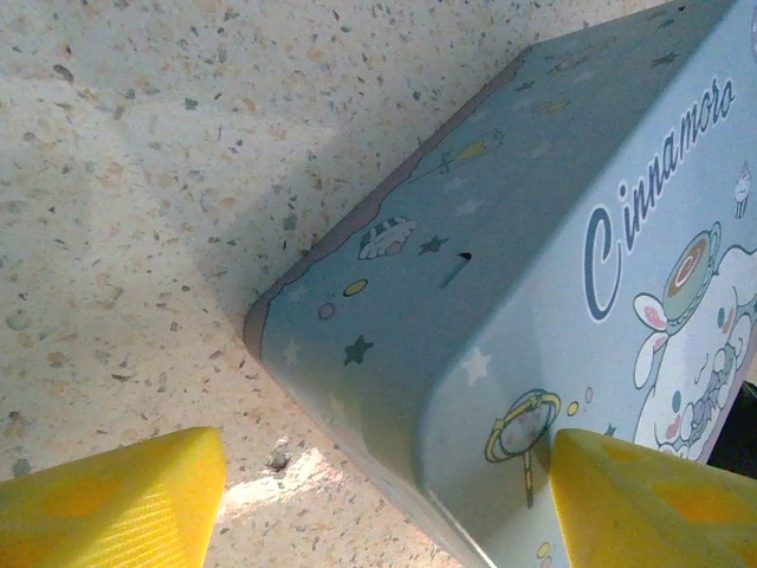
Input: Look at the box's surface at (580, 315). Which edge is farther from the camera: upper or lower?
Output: lower
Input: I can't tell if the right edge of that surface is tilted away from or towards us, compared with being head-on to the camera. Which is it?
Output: away
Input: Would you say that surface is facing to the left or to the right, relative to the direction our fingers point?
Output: right
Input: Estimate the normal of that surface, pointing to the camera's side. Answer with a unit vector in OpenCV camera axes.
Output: x=0.59, y=0.13, z=-0.80
